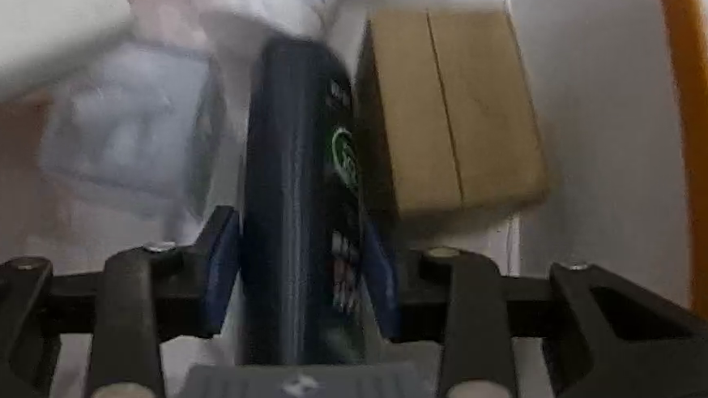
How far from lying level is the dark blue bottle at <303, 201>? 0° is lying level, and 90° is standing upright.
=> 18 degrees
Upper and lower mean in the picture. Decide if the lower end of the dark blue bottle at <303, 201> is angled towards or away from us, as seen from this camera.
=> Towards us
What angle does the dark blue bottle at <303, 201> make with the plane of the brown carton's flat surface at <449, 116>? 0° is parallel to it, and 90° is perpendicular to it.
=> 17 degrees
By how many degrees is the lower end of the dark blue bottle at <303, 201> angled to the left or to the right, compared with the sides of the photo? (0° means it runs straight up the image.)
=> 3 degrees to the left
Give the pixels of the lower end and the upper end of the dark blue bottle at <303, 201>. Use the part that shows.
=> <293, 366> and <312, 35>
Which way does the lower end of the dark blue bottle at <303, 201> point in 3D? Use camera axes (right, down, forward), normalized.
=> (0.00, 0.87, -0.50)
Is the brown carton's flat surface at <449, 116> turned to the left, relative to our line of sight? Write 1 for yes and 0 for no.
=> 0
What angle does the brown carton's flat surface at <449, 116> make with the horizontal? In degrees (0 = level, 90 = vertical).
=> 1 degree
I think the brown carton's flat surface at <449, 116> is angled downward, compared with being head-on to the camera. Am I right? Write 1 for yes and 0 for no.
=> 0
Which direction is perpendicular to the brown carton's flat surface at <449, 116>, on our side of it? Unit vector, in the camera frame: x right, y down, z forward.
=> (0.08, -0.22, -0.97)
